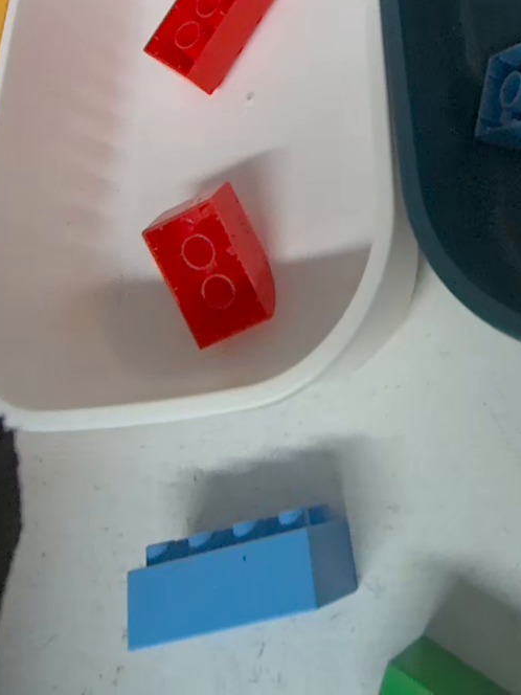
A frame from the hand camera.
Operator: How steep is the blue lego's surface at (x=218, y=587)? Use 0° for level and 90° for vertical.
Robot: 1°
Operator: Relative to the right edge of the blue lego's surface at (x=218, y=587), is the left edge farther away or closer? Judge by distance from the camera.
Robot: Farther away
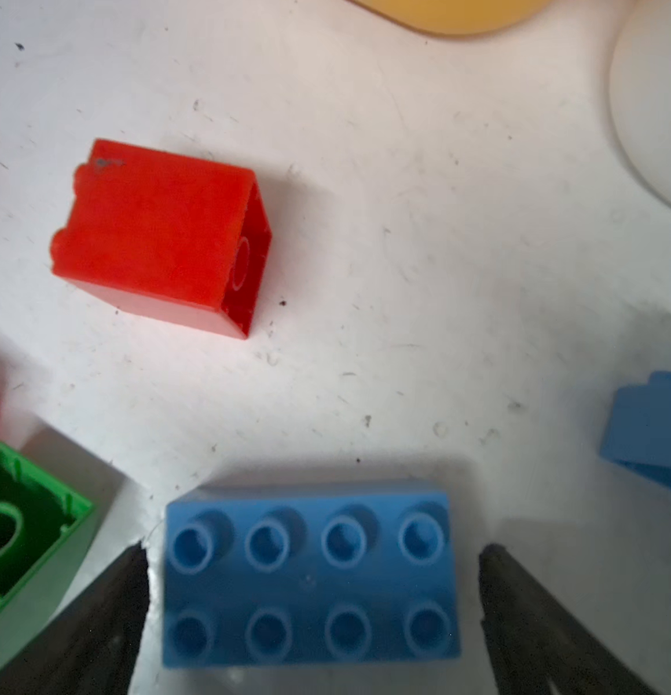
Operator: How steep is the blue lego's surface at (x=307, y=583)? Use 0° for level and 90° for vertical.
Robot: 3°
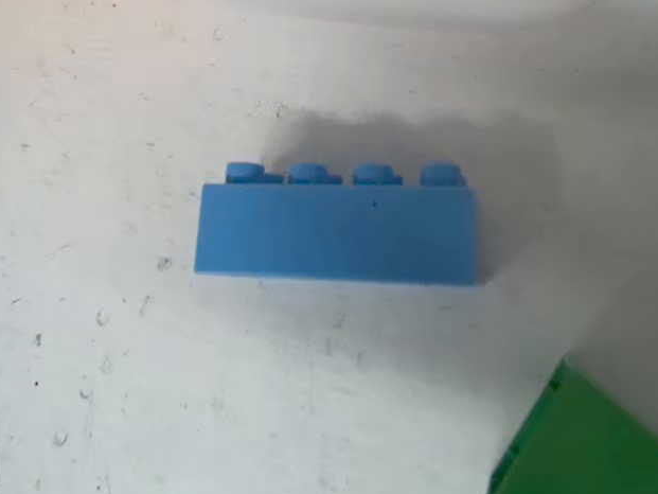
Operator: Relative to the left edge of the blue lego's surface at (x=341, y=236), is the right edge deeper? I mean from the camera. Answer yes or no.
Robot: No
